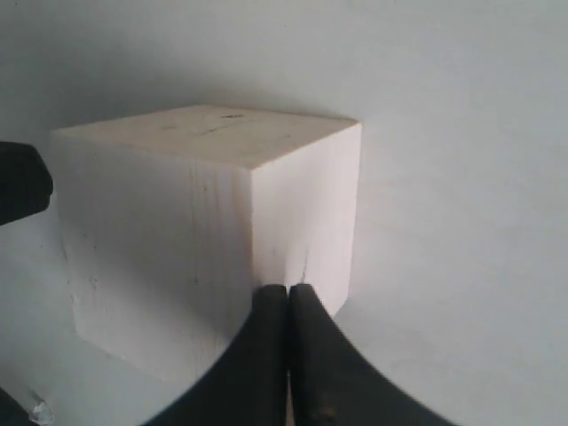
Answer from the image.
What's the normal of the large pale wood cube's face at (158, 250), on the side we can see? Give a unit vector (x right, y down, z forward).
(-0.49, 0.27, -0.83)
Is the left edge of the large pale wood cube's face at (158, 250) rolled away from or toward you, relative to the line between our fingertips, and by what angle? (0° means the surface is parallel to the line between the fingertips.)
away by 30°
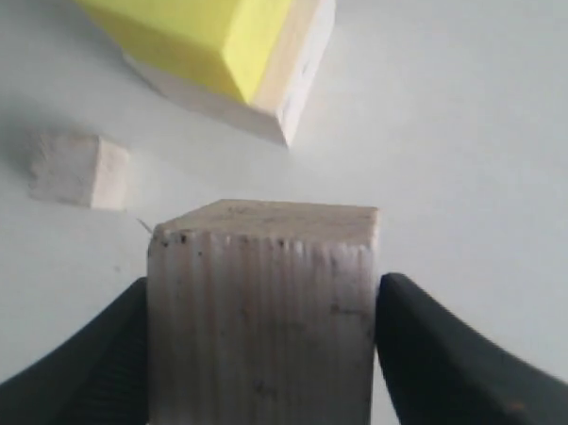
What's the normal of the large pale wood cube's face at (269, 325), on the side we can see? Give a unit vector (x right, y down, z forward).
(-0.16, 0.18, -0.97)
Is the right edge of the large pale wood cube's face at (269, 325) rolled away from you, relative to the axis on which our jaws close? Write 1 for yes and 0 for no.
0
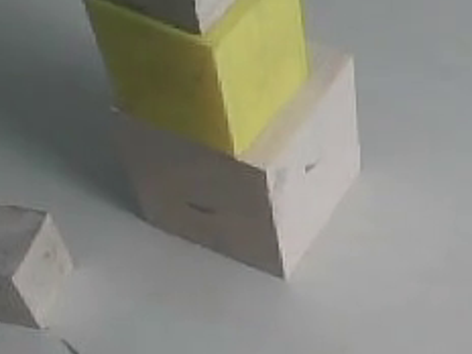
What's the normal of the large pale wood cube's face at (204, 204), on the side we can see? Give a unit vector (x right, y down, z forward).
(-0.54, 0.67, -0.51)
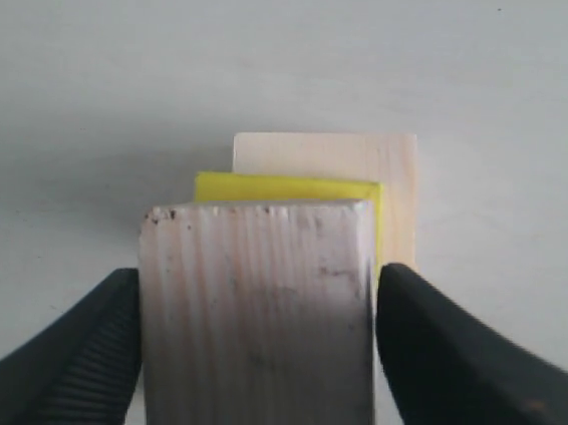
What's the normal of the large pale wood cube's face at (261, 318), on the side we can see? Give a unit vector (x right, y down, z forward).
(-0.06, 0.03, -1.00)
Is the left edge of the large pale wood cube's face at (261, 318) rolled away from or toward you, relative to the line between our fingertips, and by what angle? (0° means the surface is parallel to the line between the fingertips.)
away by 8°
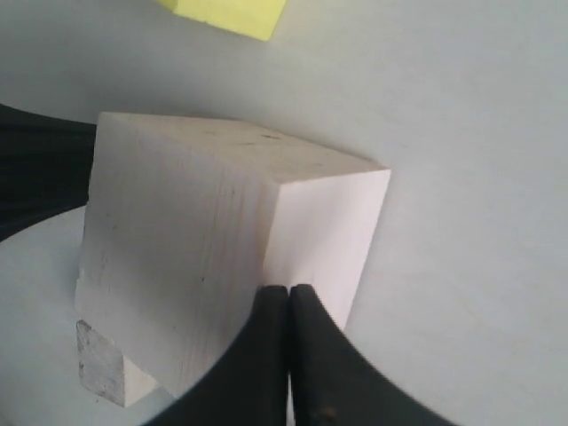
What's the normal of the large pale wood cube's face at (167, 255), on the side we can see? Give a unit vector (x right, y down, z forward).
(-0.56, 0.10, -0.82)
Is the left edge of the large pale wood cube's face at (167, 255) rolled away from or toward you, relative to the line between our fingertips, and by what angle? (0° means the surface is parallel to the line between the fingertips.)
away by 35°
